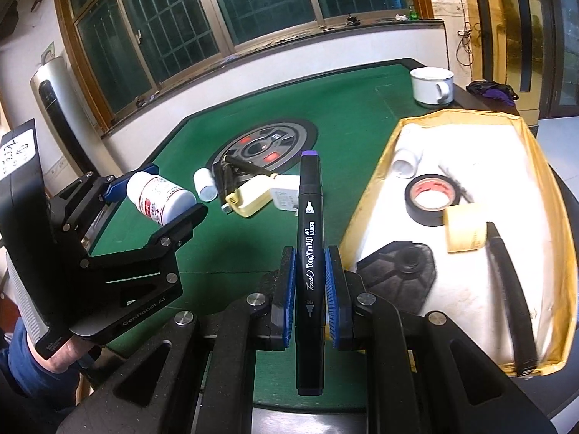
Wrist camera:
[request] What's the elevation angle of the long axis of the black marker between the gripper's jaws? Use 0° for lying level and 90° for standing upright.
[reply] 16 deg
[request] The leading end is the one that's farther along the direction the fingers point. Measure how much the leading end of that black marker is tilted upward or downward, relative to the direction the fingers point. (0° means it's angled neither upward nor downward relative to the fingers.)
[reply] 44 deg up
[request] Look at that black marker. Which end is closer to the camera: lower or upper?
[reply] Lower
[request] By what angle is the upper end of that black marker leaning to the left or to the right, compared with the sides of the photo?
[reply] 0 deg
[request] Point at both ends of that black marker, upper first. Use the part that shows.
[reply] (310,150) and (309,396)
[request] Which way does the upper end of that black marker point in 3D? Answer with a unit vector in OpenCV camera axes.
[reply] x=0.04, y=-0.90, z=0.43
